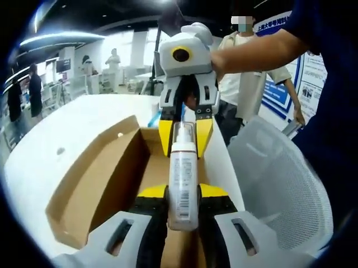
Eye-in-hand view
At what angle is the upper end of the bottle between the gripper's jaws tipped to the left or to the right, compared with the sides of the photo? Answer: 0°
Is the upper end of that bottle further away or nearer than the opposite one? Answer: Further away
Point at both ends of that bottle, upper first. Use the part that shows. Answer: (x=184, y=121) and (x=183, y=230)
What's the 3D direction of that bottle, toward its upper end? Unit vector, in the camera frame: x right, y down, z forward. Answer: x=0.03, y=-0.81, z=0.58
